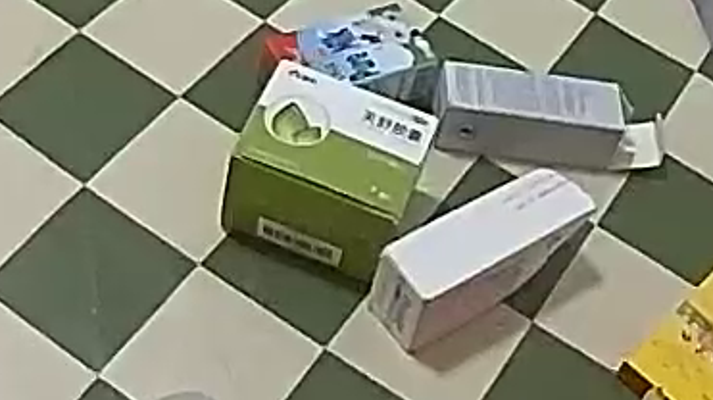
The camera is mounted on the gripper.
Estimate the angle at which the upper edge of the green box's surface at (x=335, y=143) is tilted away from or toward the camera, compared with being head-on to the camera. 39 degrees away from the camera
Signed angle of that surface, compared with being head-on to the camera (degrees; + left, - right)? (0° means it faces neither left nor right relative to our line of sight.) -12
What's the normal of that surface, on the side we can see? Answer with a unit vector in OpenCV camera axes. x=0.18, y=-0.58, z=-0.79
